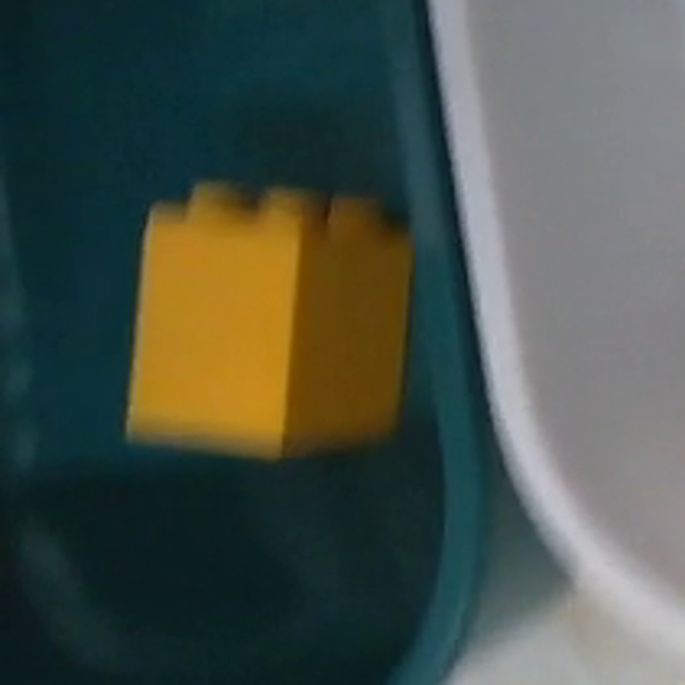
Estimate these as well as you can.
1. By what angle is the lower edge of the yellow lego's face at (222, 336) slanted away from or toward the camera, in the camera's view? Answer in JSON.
{"direction": "away", "degrees": 2}
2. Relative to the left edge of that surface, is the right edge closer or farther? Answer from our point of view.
closer
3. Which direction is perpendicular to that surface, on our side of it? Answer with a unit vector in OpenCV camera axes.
(-0.62, 0.03, -0.79)
